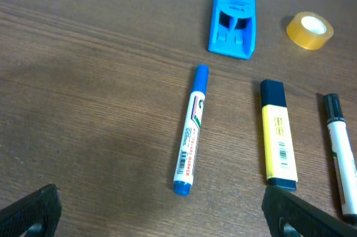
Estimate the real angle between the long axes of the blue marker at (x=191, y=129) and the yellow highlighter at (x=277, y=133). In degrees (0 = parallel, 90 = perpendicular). 4°.
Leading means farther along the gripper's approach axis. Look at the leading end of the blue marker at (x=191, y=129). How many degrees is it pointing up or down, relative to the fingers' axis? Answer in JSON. {"direction": "up", "degrees": 35}
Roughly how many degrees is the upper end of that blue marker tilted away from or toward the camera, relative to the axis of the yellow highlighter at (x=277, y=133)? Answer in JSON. {"direction": "away", "degrees": 3}
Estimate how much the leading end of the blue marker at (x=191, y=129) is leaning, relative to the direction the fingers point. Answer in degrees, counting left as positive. -15
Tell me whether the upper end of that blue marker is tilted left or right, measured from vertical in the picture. Right.
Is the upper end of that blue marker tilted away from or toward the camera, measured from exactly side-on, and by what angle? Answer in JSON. {"direction": "away", "degrees": 31}
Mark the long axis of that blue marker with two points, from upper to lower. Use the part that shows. (x=203, y=64) and (x=179, y=194)
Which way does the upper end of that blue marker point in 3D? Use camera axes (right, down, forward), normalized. (0.19, -0.84, 0.51)
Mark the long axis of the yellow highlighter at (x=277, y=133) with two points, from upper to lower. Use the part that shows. (x=272, y=78) and (x=282, y=190)
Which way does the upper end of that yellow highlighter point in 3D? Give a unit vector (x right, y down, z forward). (0.13, -0.87, 0.47)
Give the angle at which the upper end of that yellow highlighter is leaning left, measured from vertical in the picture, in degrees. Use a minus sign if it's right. 5
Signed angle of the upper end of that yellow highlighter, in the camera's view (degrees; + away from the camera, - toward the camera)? 27
